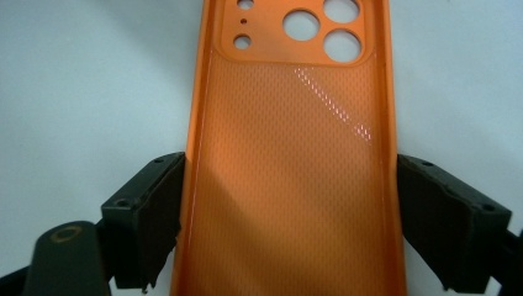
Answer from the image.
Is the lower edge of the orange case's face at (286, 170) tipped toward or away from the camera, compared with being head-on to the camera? Toward.
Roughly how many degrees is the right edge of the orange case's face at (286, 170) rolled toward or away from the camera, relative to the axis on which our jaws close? 1 deg toward.
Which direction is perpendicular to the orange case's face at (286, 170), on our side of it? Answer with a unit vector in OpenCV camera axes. x=-0.01, y=-0.26, z=-0.97
